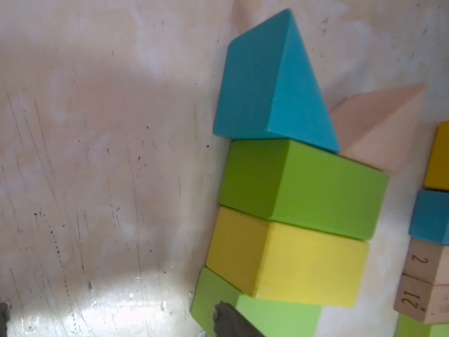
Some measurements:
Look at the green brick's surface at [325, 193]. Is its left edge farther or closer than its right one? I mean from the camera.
closer

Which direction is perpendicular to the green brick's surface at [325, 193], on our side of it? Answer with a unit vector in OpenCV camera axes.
[0.66, 0.06, -0.75]

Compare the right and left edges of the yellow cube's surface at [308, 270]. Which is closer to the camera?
the left edge

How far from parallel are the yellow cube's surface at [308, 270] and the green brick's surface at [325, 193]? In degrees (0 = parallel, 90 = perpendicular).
0 deg

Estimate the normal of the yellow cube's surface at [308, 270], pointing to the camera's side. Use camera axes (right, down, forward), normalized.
[0.66, 0.07, -0.75]

